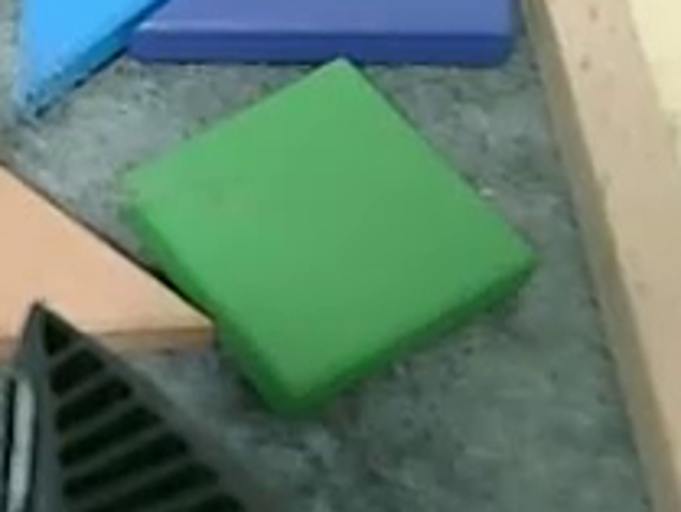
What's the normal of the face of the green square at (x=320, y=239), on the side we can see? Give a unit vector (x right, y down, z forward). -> x=0.22, y=-0.34, z=-0.92
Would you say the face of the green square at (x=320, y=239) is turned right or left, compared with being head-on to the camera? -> Right
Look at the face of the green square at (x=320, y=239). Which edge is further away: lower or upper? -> Upper
